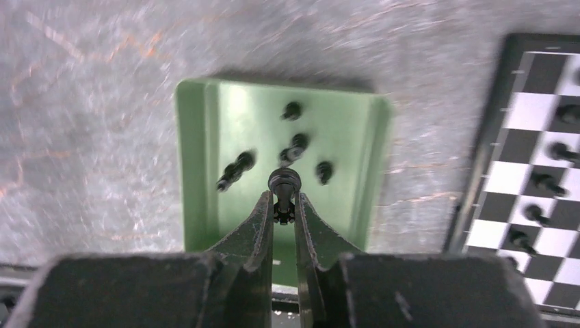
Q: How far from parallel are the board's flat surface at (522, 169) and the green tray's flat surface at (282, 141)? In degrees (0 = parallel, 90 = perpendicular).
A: 0°
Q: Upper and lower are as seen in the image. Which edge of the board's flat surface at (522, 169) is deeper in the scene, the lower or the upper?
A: the lower edge
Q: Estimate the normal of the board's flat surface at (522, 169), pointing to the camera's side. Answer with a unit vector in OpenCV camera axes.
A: x=-0.14, y=0.34, z=-0.93
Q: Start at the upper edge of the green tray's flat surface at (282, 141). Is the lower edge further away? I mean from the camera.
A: yes
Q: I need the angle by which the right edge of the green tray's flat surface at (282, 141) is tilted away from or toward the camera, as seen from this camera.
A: toward the camera by 9°
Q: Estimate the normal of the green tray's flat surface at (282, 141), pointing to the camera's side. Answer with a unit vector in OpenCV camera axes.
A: x=-0.13, y=0.35, z=-0.93
